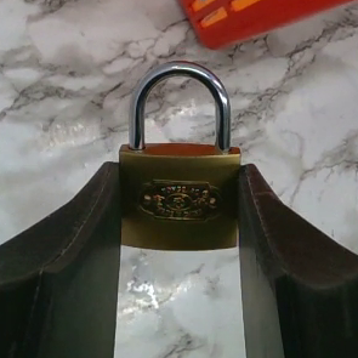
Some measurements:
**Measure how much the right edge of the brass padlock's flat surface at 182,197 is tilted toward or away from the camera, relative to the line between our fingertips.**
Away by 2°

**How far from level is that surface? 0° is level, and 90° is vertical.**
38°

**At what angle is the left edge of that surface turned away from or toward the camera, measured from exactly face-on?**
Away by 1°

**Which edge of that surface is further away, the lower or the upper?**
Lower

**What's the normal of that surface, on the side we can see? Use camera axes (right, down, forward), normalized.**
(-0.02, 0.40, -0.92)

